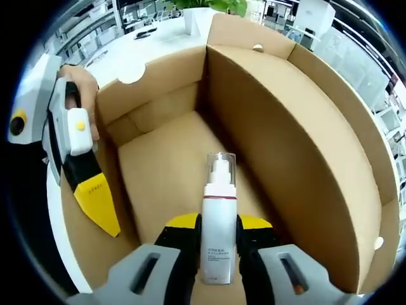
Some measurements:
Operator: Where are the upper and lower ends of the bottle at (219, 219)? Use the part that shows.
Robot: (221, 152) and (215, 284)
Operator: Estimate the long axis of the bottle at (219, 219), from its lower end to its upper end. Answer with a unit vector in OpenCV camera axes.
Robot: x=0.09, y=-0.84, z=0.54
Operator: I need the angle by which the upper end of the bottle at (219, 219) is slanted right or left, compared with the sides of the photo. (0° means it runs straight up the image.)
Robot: 2 degrees right
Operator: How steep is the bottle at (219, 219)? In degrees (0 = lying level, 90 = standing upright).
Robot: 8 degrees
